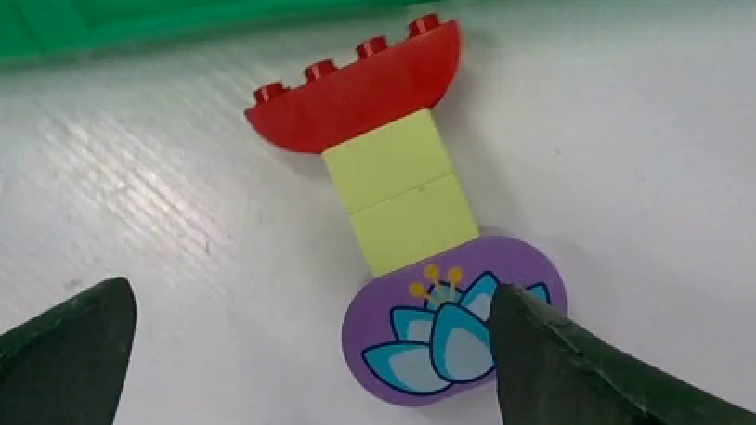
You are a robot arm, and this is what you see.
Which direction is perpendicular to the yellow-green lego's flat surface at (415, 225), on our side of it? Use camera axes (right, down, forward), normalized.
(-0.05, 0.03, -1.00)
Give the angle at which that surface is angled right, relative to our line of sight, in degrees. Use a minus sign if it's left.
0
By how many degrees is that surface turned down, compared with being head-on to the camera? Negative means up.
3
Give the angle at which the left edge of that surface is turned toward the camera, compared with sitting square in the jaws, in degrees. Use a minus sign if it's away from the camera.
-6
